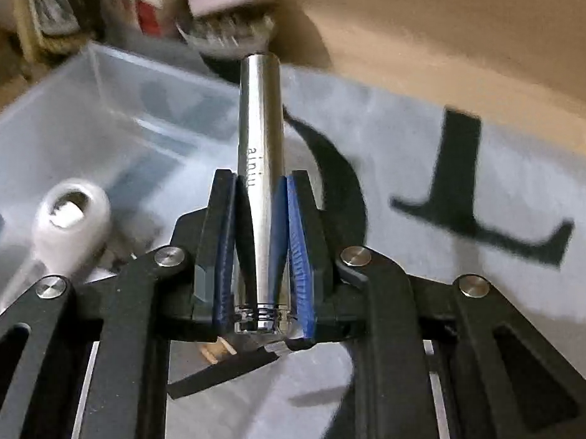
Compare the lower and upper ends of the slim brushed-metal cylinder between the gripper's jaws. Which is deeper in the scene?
upper
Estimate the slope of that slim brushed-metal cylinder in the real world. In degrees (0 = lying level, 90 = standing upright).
8 degrees
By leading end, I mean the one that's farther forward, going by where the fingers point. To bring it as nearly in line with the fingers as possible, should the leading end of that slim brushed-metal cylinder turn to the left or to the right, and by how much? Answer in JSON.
{"turn": "none", "degrees": 0}
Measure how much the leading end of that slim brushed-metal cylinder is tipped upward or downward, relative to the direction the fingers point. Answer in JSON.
{"direction": "up", "degrees": 30}
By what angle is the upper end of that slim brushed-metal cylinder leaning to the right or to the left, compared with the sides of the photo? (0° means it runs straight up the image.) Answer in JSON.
{"direction": "left", "degrees": 1}
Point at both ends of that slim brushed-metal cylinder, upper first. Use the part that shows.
(259,53) and (263,332)
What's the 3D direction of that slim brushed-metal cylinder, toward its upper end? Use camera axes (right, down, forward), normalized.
x=-0.06, y=-0.90, z=0.43
